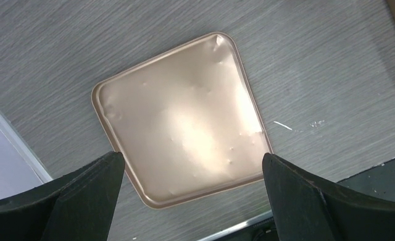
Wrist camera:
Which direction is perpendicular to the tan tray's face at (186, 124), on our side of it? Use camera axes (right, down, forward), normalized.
x=-0.11, y=0.27, z=-0.95
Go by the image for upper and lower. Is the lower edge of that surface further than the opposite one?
Yes.
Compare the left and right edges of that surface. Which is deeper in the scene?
Left.
